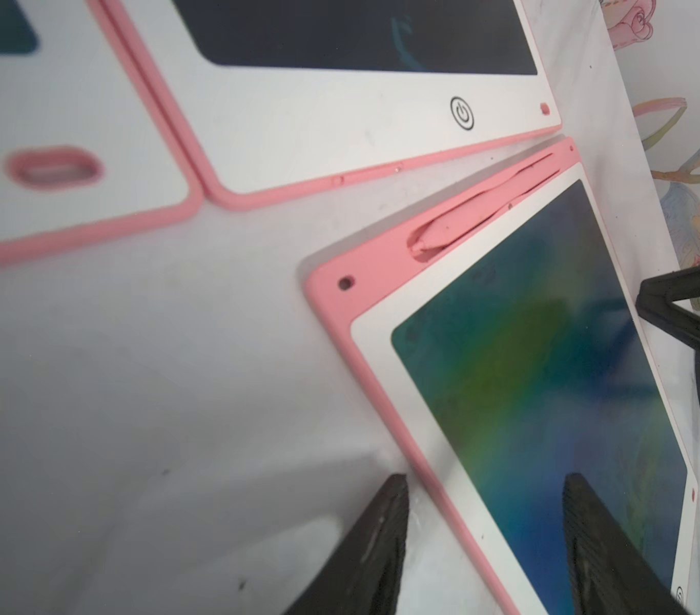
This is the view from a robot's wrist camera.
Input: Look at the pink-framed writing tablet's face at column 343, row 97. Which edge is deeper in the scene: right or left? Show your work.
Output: Normal (right, down, forward): (0.43, -0.16, -0.89)
Result: The right edge
